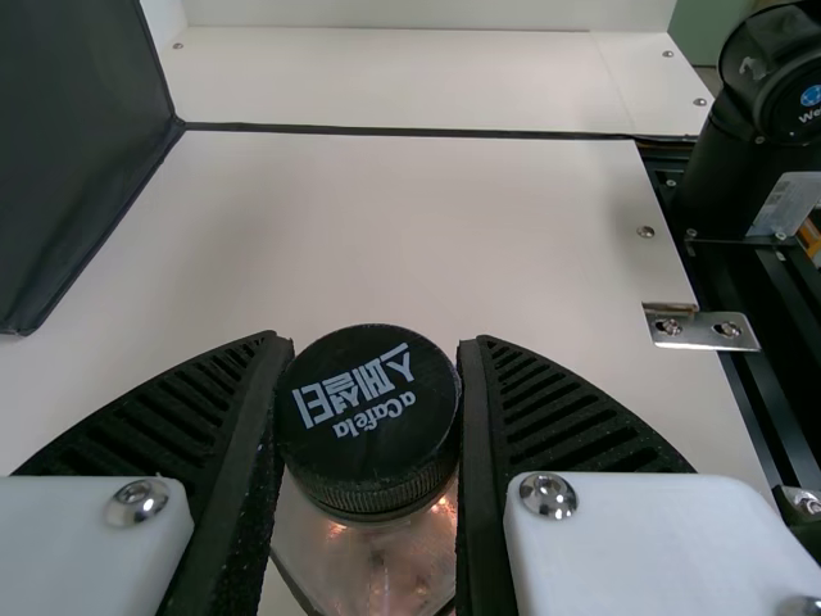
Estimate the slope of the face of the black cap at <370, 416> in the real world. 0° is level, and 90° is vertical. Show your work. Normal (right, down, forward): x=-0.04, y=-0.61, z=-0.79
Up: x=-0.01, y=-0.66, z=-0.75
Result: 4 deg
